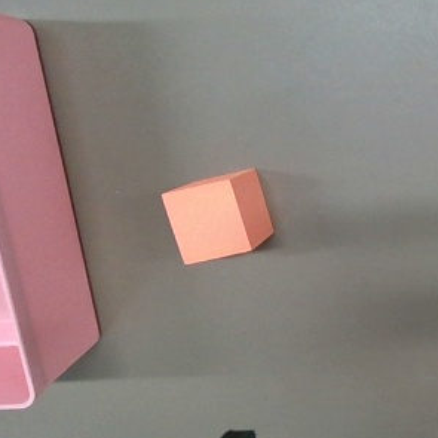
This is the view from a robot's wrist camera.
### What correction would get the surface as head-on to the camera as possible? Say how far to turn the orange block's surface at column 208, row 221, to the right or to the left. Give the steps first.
Normal (right, down, forward): [-0.38, 0.21, -0.90]
Result: Turn it right by 24°

